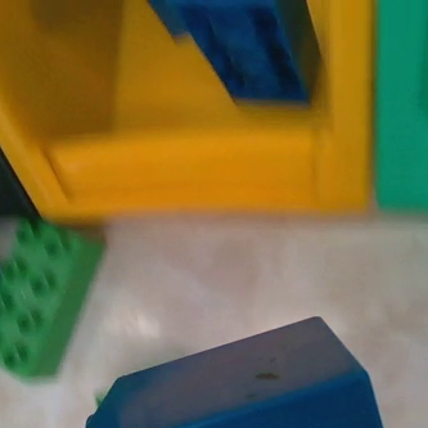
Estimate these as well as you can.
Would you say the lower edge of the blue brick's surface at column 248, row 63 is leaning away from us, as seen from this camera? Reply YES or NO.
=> YES
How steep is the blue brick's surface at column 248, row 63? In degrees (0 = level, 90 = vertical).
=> 88 degrees.
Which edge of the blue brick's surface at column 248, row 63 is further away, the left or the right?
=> Left.
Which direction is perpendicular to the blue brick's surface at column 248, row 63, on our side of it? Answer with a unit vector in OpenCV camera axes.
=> [-0.14, 0.96, -0.23]
